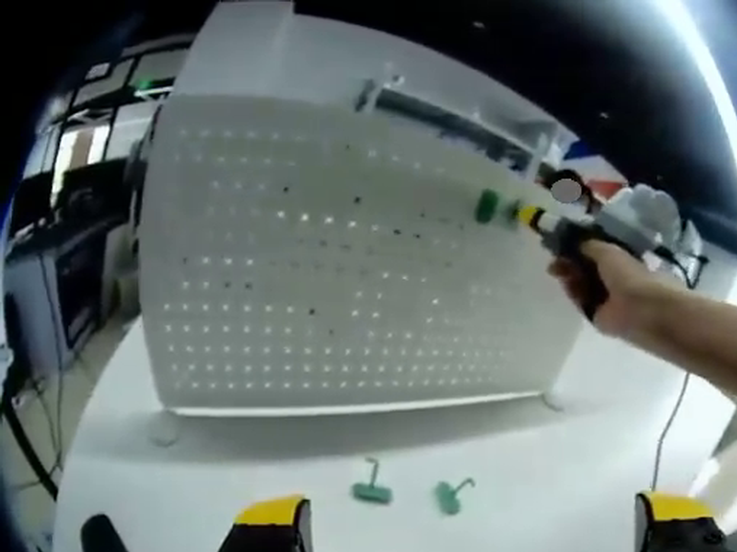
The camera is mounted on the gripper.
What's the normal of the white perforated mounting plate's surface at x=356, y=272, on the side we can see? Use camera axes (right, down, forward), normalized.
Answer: x=0.24, y=0.33, z=-0.91
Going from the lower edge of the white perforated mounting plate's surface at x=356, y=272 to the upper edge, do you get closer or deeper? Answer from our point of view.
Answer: Closer
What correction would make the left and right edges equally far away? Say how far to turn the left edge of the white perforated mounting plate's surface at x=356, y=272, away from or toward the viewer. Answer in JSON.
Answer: {"turn": "away", "degrees": 12}
